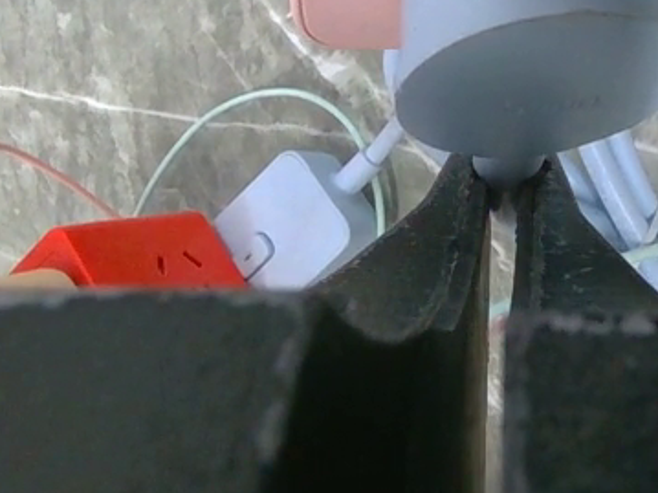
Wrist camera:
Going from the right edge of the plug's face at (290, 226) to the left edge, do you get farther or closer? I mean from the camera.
Farther
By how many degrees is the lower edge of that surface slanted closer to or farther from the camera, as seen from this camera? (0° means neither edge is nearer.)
3 degrees farther
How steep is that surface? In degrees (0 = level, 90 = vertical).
3 degrees
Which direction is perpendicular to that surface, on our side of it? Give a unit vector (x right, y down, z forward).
(-0.48, 0.07, -0.87)
